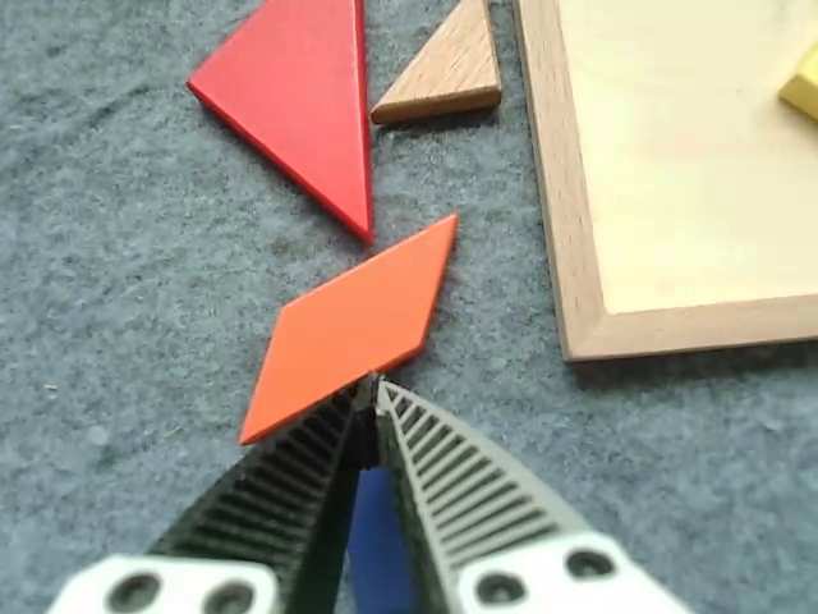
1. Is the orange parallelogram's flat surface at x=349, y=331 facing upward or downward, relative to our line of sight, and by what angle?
up by 11°
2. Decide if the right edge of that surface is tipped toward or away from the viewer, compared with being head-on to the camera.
toward
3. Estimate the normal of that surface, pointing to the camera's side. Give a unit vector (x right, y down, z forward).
x=-0.11, y=-0.22, z=-0.97
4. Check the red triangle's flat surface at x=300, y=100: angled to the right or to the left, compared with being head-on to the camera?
left
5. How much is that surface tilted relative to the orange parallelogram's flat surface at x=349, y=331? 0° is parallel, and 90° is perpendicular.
1°
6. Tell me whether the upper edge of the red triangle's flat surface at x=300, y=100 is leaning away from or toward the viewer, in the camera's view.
away
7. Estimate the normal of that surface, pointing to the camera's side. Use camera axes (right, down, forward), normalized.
x=-0.09, y=-0.22, z=-0.97
